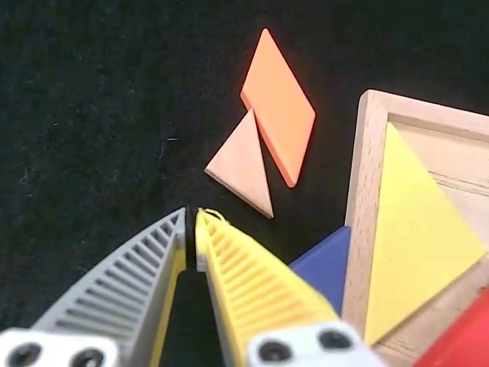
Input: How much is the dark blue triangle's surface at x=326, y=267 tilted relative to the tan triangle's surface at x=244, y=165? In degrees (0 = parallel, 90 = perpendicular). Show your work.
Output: Normal (right, down, forward): x=0.18, y=-0.27, z=-0.94
Other normal: x=0.23, y=-0.16, z=-0.96
Result: 7°.
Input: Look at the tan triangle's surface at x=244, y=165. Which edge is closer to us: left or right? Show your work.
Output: Normal (right, down, forward): x=0.23, y=-0.16, z=-0.96
Result: Left.
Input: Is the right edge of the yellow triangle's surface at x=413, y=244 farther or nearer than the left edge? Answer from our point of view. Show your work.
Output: Normal (right, down, forward): x=0.17, y=-0.22, z=-0.96
Result: Farther.
